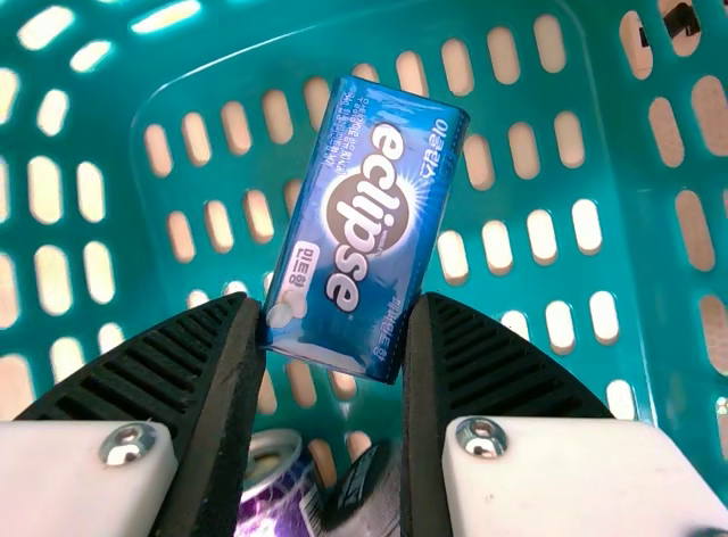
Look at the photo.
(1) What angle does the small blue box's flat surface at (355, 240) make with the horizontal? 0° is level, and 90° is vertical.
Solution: 9 degrees
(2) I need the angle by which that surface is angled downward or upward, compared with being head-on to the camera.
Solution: 5 degrees up
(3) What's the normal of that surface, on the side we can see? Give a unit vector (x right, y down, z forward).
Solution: x=0.01, y=-0.02, z=-1.00
